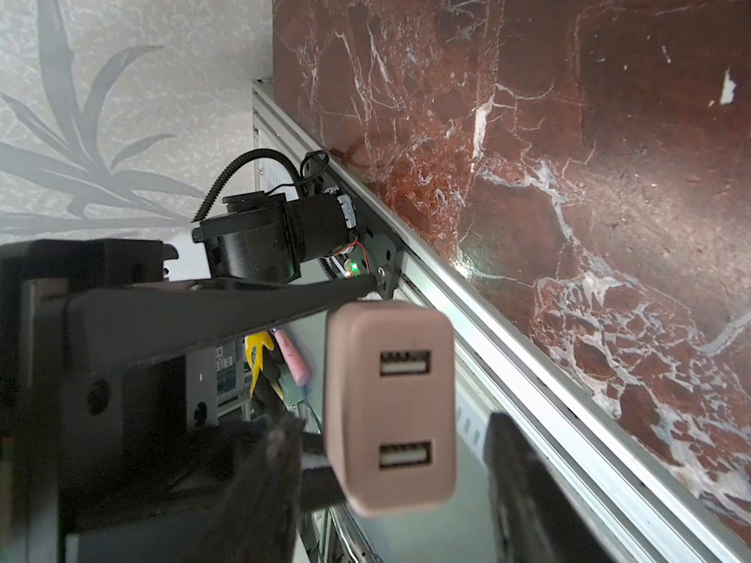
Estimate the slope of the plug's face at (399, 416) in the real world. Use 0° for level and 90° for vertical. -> 70°.
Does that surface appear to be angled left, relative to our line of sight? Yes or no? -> No.
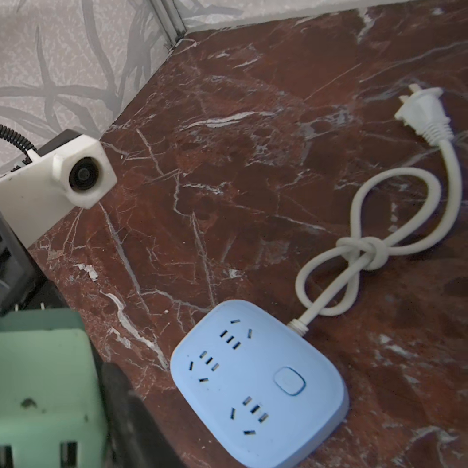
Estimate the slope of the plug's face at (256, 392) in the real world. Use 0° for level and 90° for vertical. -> 0°.
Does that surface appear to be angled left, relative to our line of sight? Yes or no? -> Yes.
